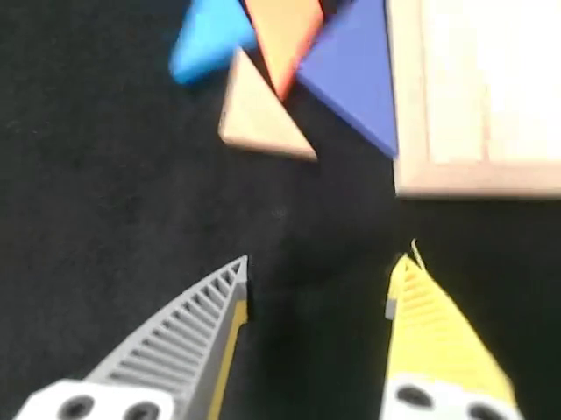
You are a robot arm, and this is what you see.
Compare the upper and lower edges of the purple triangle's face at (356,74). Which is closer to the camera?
lower
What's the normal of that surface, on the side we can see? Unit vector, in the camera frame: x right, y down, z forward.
(-0.03, -0.14, -0.99)
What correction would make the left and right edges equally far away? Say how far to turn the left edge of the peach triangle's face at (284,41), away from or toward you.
turn it 1° toward me
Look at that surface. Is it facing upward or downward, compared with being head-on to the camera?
up
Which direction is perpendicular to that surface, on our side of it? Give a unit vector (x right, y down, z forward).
(-0.02, -0.12, -0.99)
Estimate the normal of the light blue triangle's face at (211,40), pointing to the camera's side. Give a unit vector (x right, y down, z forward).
(-0.03, -0.18, -0.98)
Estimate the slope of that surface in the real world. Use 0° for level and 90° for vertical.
3°
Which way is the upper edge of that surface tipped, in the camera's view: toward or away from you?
away
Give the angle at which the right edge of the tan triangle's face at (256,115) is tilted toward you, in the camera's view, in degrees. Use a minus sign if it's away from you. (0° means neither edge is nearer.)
5
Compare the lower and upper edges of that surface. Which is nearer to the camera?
lower
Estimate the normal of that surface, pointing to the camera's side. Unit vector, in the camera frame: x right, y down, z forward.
(-0.02, -0.10, -0.99)
